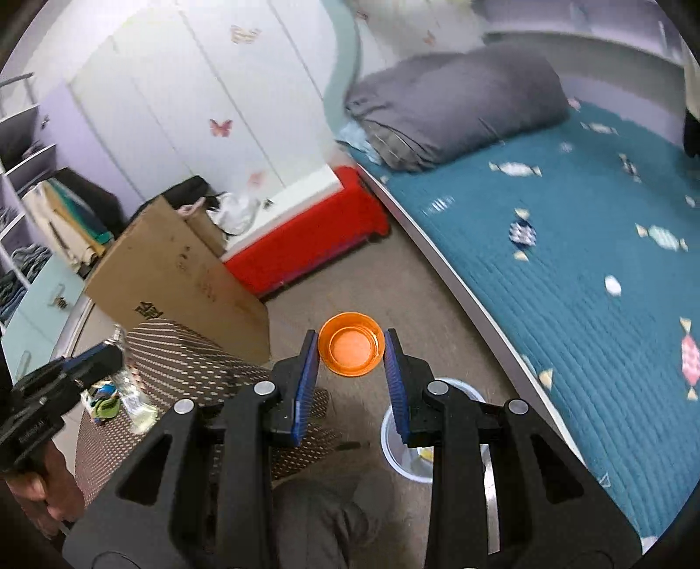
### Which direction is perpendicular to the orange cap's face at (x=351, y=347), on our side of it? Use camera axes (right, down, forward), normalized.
(-0.06, -0.26, -0.96)

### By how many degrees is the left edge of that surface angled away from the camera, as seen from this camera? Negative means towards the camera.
3

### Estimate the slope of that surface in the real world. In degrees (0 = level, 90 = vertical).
33°

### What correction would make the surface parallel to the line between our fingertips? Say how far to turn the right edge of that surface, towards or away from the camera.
turn it away from the camera by 3°

